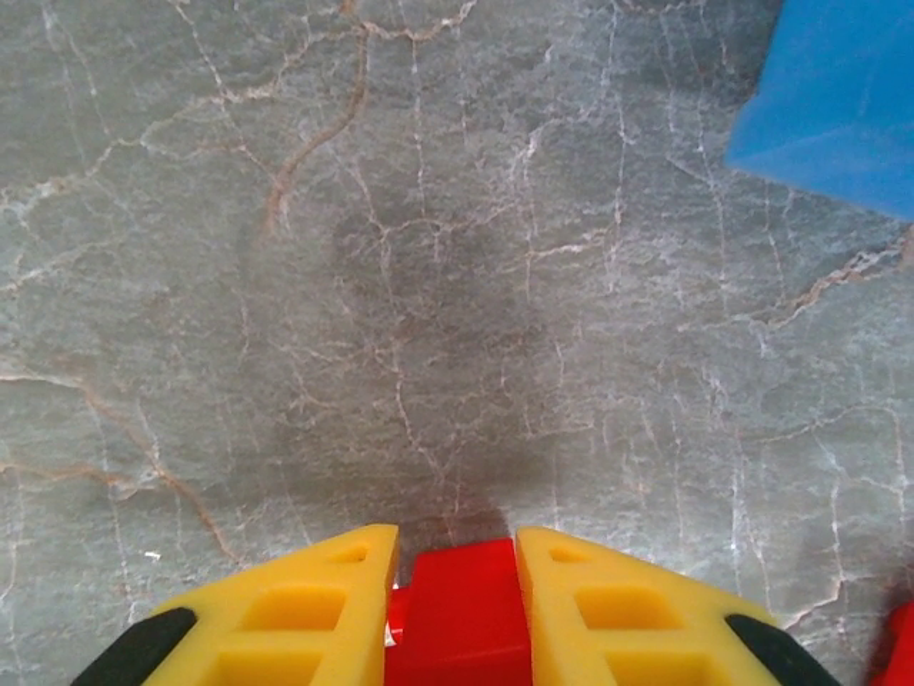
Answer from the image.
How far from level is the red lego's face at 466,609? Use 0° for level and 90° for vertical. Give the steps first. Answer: Normal (right, down, forward): [-0.11, -0.99, -0.10]
Up: [0.08, 0.15, -0.99]
Result: 87°
